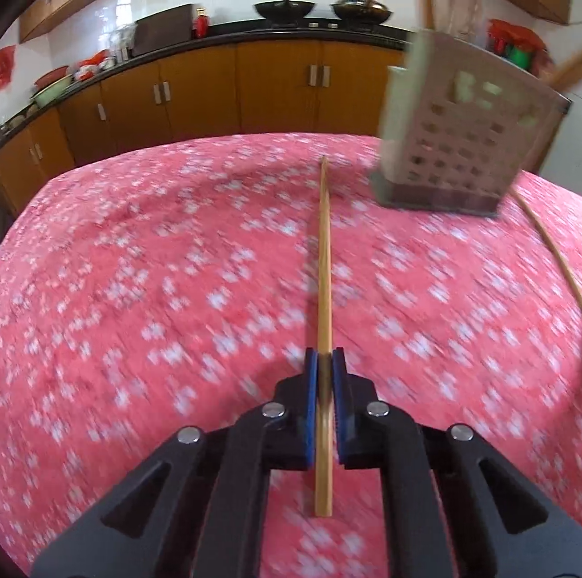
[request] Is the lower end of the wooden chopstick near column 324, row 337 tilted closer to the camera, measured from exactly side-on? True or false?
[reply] true
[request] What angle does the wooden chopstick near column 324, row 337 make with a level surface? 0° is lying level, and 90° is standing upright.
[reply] 0 degrees
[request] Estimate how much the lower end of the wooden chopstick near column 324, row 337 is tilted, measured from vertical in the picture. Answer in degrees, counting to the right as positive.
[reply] 0
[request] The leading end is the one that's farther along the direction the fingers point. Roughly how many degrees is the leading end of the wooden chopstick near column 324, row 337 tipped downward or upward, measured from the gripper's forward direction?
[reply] 40 degrees upward
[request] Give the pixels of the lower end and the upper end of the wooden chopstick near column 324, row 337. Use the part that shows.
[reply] column 324, row 516 and column 324, row 156
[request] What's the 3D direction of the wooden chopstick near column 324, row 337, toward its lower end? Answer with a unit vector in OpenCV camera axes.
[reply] x=-0.07, y=0.82, z=-0.57
